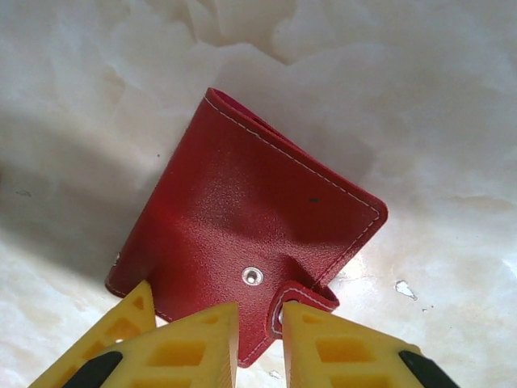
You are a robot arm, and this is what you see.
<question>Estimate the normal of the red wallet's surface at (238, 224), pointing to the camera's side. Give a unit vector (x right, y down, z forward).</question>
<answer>x=-0.21, y=0.34, z=-0.92</answer>
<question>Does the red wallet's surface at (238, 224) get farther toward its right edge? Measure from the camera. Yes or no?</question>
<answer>No.</answer>
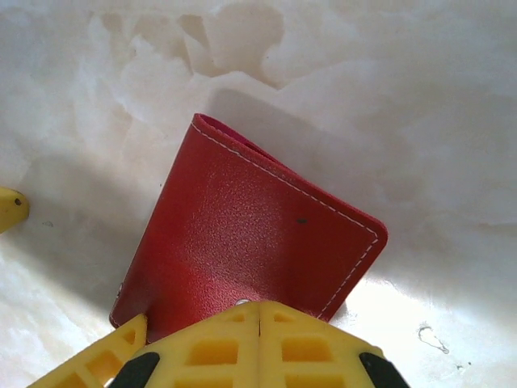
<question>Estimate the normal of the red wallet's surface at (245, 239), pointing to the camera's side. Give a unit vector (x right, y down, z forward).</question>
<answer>x=-0.34, y=0.21, z=-0.92</answer>
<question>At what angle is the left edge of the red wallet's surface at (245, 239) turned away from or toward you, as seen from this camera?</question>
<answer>24° away from me.</answer>
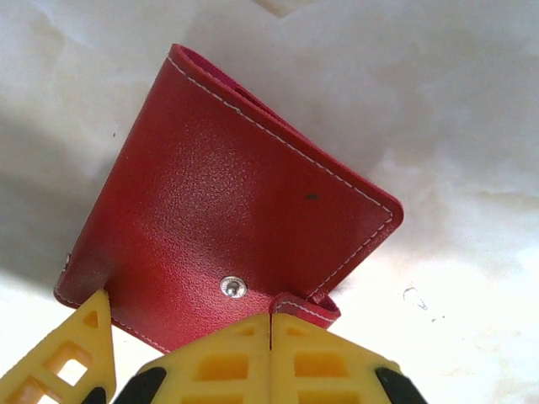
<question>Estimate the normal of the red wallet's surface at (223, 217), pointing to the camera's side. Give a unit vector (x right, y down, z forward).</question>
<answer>x=-0.14, y=0.42, z=-0.90</answer>
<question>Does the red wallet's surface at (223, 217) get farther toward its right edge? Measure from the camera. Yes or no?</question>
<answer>No.</answer>
